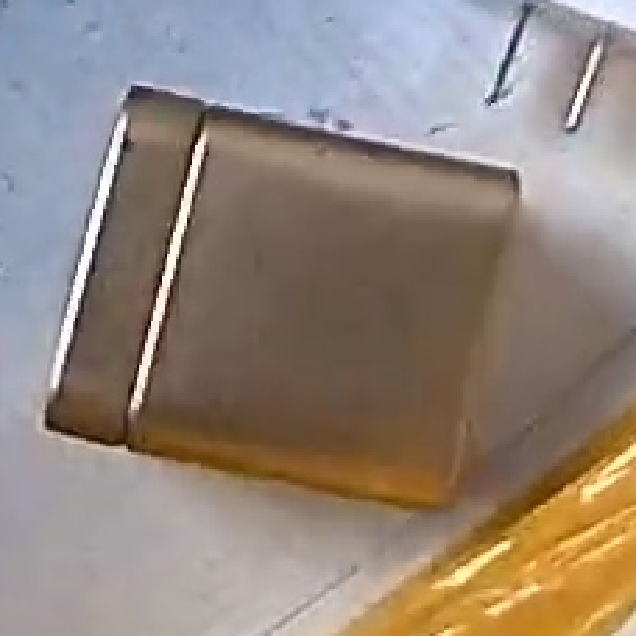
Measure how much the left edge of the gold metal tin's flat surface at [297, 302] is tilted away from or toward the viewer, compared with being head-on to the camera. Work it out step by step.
Normal (right, down, forward): x=0.06, y=0.07, z=-1.00
Result: 2° toward the viewer

